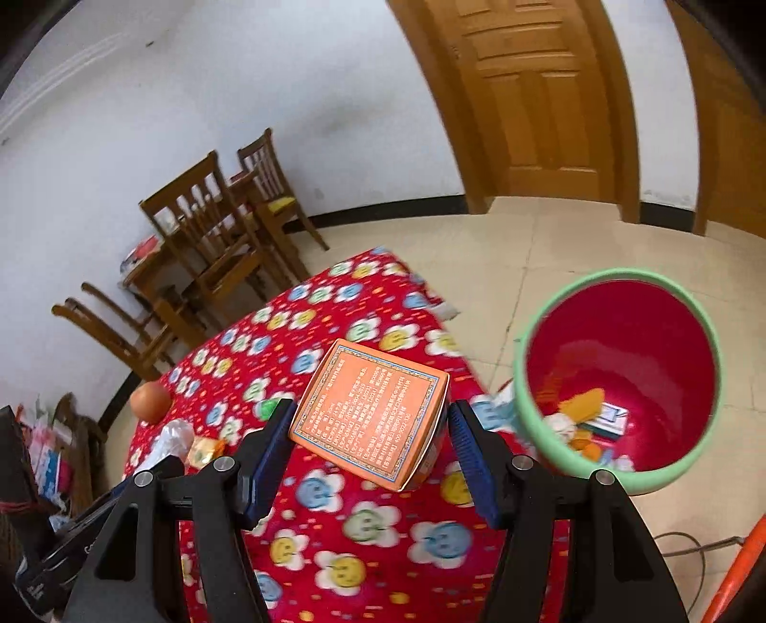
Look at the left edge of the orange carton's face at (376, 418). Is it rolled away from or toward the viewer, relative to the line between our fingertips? Away from the viewer
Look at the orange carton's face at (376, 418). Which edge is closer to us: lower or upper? The lower edge
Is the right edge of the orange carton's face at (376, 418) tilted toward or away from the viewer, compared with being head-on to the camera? Toward the viewer
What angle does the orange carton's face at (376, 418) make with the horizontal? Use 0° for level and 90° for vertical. 20°
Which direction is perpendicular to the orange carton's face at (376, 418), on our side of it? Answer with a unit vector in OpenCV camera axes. (-0.15, -0.56, -0.81)
